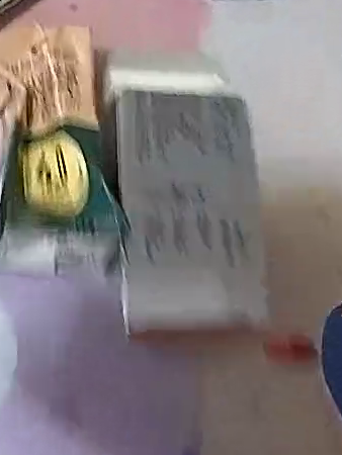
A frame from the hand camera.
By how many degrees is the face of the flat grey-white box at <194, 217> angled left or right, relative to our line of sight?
15 degrees right.

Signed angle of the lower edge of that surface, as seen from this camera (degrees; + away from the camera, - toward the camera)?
-21

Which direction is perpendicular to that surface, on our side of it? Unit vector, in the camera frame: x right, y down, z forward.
x=0.20, y=-0.33, z=-0.92

